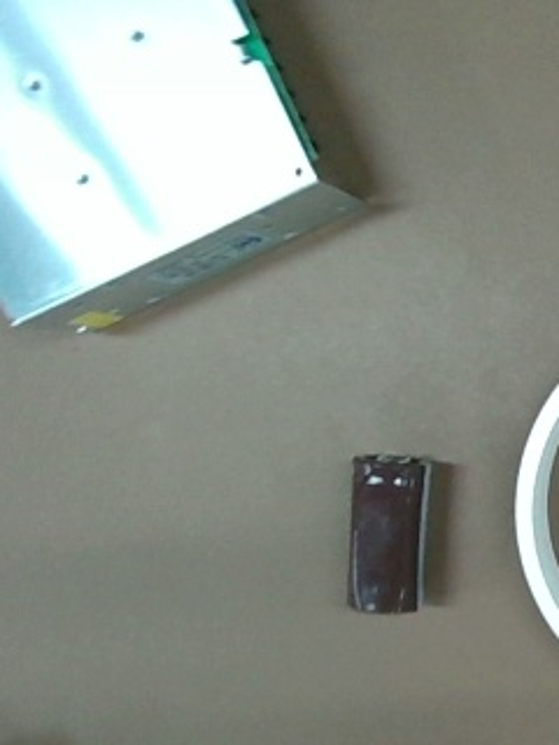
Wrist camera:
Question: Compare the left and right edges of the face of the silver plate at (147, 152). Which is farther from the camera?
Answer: Left

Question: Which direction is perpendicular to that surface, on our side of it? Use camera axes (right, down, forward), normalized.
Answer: [-0.48, 0.00, -0.88]

